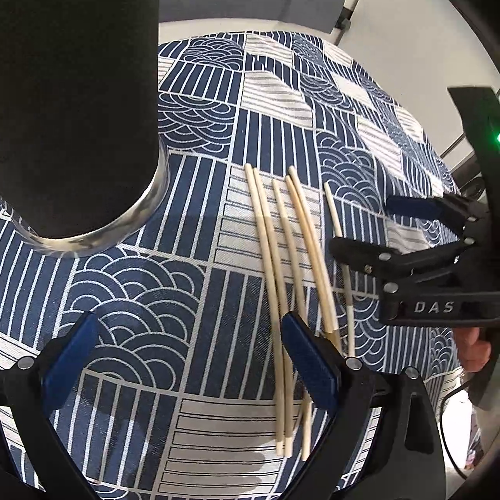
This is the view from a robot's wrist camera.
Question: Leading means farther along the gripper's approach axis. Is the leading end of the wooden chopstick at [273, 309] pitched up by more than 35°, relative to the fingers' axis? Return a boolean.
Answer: True

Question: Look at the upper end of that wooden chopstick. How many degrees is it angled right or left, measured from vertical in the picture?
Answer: Left by 6°.

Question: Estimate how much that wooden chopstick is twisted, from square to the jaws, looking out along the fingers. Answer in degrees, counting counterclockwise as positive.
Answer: 5

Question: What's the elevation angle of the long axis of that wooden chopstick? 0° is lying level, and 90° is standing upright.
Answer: 1°.

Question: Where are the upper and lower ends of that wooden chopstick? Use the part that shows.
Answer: [247, 163] and [278, 455]

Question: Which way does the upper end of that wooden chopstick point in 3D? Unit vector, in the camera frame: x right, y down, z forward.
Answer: [-0.15, -0.95, 0.27]

